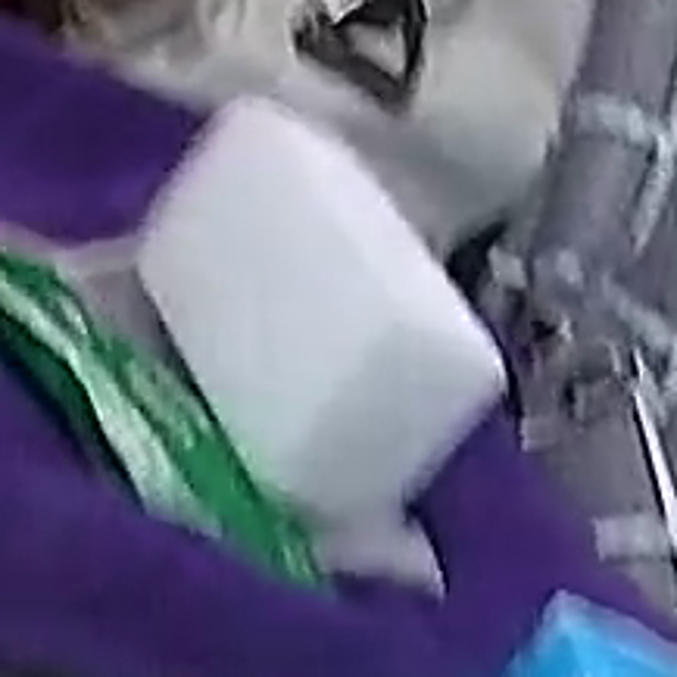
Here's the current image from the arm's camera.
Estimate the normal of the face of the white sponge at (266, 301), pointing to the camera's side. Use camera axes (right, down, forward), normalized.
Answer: (-0.63, -0.37, -0.68)
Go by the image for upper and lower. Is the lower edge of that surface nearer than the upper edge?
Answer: yes
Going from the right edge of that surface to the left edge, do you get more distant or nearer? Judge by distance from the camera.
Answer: more distant
